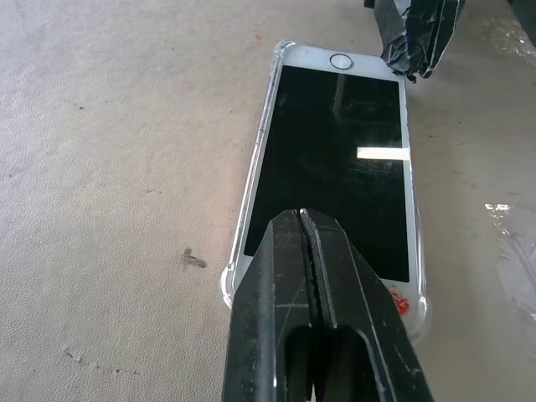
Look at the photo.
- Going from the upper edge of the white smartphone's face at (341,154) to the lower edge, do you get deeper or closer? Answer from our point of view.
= Closer.
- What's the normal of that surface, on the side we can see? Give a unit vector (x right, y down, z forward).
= x=0.07, y=-0.48, z=-0.87
